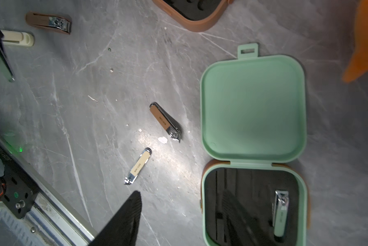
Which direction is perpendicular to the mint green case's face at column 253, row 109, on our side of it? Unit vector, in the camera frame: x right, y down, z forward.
(-0.15, 0.09, -0.98)

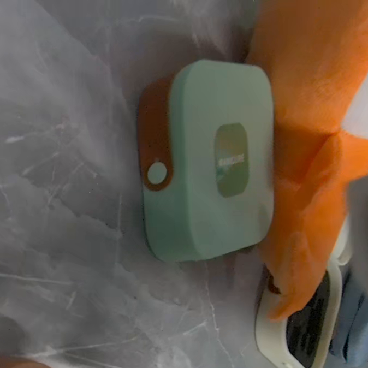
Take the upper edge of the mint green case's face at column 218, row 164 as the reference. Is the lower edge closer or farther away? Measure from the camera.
closer

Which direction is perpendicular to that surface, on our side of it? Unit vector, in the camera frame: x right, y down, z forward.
(0.85, -0.14, -0.51)

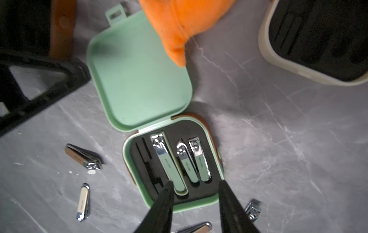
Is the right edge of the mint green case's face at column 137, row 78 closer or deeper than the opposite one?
closer

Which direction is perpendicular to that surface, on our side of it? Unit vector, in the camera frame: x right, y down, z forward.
(-0.15, 0.23, -0.96)

